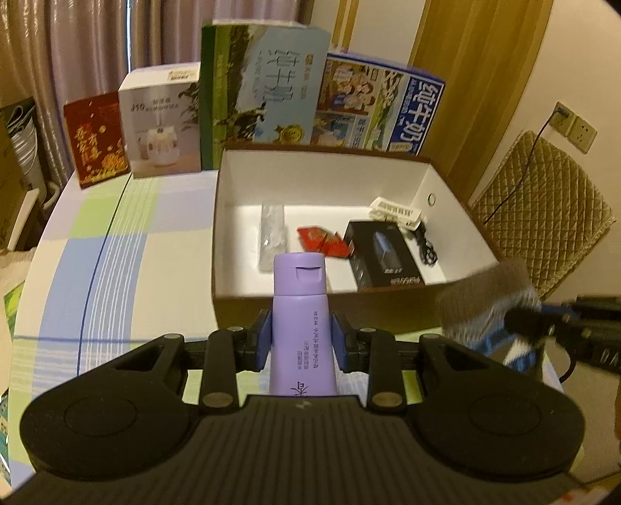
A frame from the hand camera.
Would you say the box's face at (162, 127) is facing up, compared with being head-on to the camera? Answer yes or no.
no

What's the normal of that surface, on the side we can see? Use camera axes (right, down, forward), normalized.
(0.30, 0.76, -0.58)

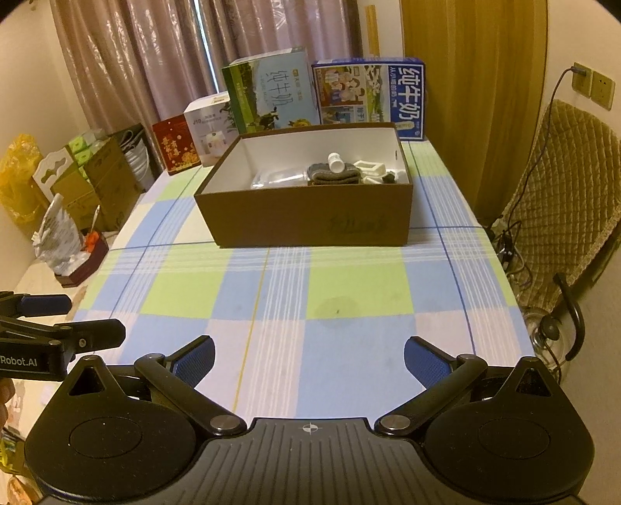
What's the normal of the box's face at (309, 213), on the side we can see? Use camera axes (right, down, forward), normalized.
(-0.13, 0.72, -0.68)

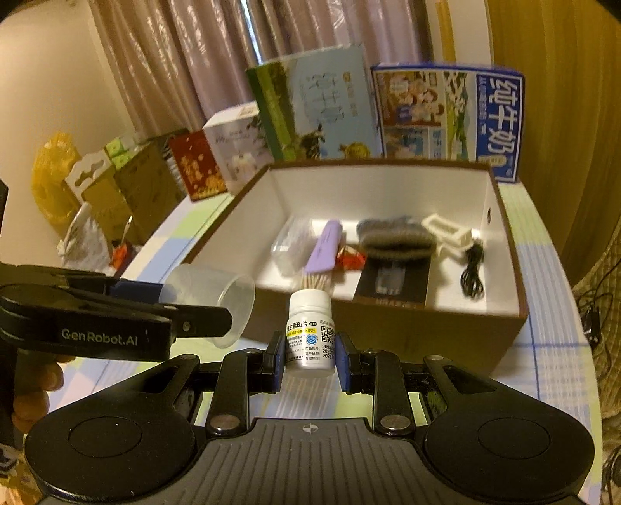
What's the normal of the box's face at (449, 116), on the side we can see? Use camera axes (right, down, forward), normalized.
(-0.33, 0.68, -0.66)

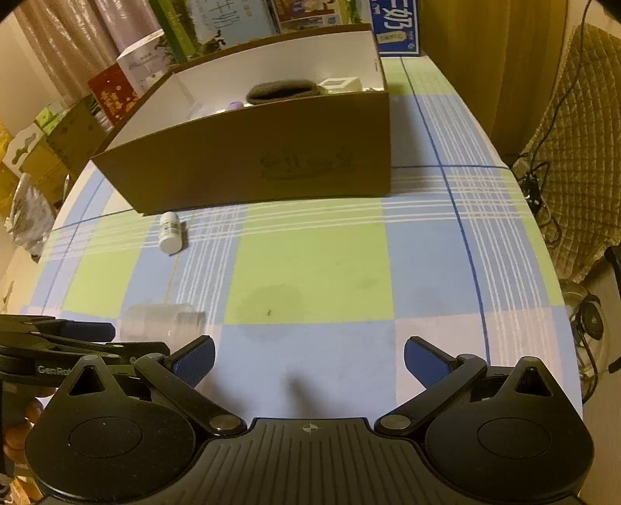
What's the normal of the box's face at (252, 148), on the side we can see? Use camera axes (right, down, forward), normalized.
(-0.12, 0.85, -0.51)

